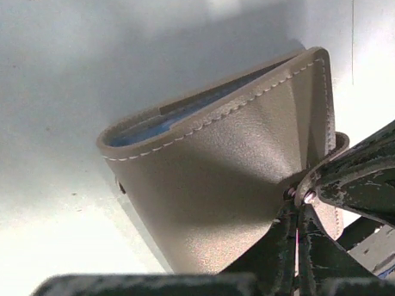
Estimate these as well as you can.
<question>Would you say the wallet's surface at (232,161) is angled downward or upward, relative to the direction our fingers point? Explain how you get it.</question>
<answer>Normal (right, down, forward): (0.42, 0.44, -0.79)
Fingers: (0.18, -0.73, 0.66)
Result: upward</answer>
